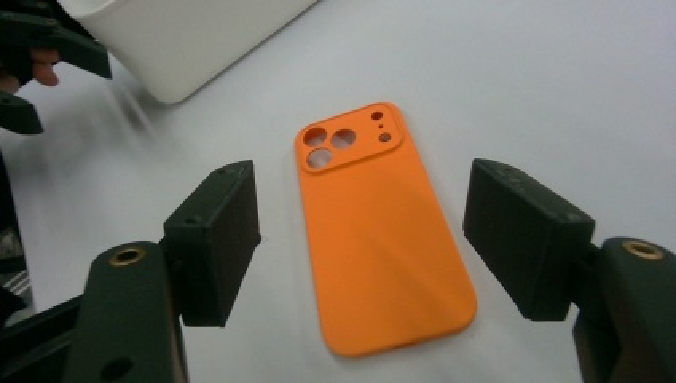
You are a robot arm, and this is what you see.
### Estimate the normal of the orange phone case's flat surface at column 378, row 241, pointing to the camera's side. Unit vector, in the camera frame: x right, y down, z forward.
x=-0.25, y=-0.53, z=-0.81

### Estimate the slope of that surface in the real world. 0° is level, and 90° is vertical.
1 degree

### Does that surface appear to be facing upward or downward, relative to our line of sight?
Upward

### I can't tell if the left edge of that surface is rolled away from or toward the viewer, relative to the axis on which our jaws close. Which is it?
Away from the viewer

